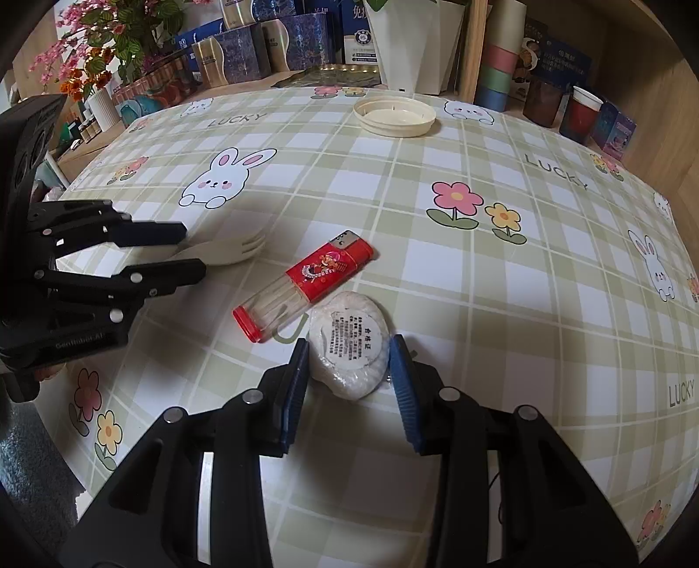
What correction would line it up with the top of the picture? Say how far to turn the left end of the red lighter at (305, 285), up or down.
Turn it up by 35°
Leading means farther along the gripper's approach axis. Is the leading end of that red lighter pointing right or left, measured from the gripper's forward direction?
Right
